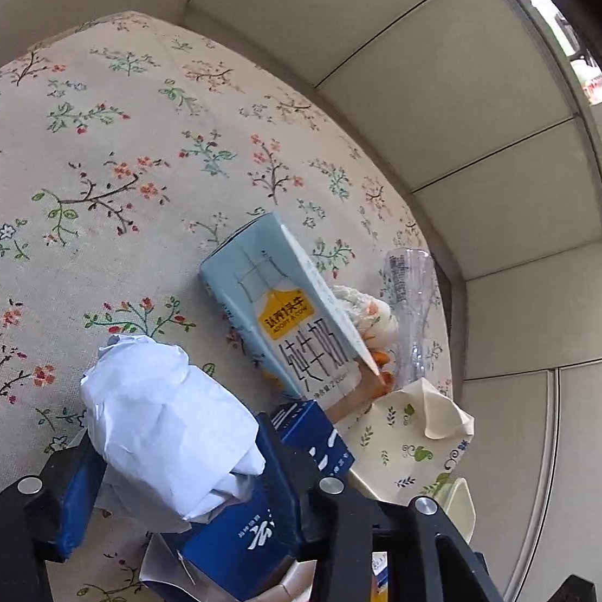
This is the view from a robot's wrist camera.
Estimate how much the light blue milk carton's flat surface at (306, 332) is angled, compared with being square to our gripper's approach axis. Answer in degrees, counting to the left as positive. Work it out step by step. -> Normal (right, down, forward): x=0.22, y=0.14, z=-0.97
Fingers: x=-0.35, y=-0.15, z=0.93
Result: 8
